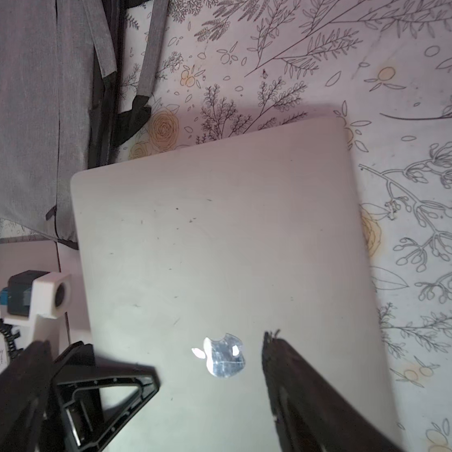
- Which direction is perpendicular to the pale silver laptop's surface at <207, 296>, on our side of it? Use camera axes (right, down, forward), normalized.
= [0.03, 0.03, -1.00]
